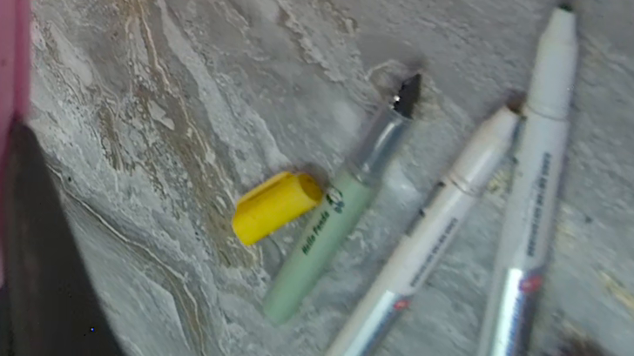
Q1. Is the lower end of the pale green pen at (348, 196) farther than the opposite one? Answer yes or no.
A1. Yes.

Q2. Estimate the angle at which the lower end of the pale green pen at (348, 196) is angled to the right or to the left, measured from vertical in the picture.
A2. 32° to the left.

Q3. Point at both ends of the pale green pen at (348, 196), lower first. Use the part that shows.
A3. (270, 319) and (423, 77)

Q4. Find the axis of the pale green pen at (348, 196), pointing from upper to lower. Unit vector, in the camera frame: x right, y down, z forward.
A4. (-0.47, 0.68, 0.56)

